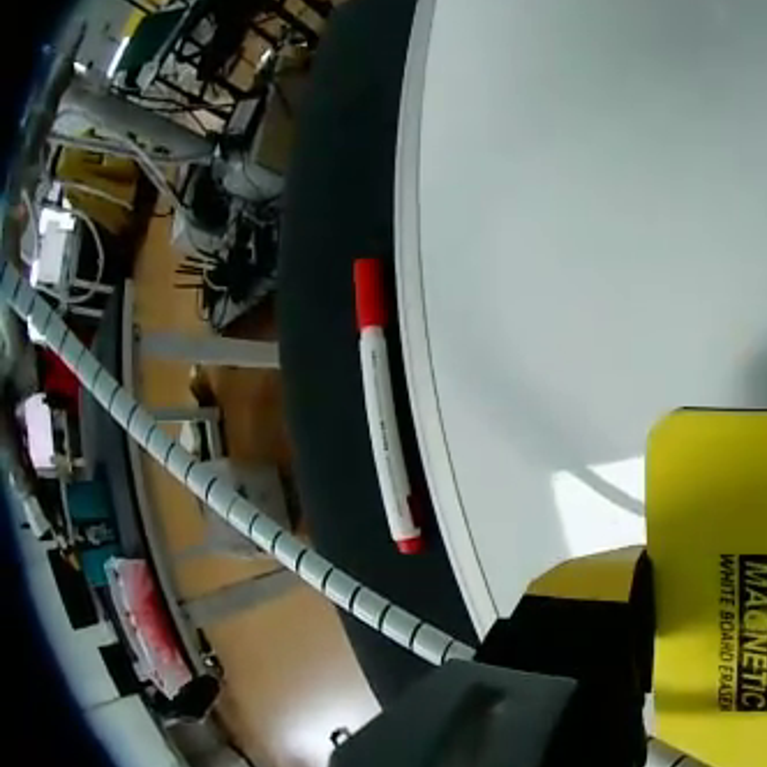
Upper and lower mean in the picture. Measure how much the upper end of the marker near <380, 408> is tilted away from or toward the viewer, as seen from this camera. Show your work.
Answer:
Ends: upper <371, 259>; lower <411, 554>
Axis, lower to upper (right, down, forward): x=-0.11, y=-0.98, z=0.14
Result: away from the viewer by 6°
